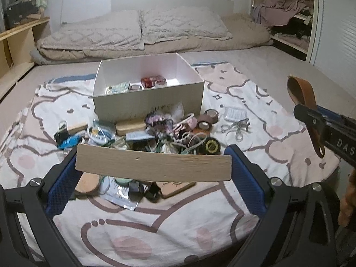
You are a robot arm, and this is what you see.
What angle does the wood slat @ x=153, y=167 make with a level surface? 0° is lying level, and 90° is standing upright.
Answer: 6°.
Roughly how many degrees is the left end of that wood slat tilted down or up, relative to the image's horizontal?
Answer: Up by 4°.
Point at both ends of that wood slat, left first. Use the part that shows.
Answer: x=76, y=157 and x=231, y=168
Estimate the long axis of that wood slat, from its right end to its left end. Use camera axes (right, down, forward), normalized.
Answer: x=-0.98, y=-0.07, z=-0.18
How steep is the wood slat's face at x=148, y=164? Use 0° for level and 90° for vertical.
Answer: 38°.
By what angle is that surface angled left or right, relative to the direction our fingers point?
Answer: Right by 3°.
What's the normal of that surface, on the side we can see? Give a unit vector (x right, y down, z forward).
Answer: x=0.19, y=-0.14, z=-0.97
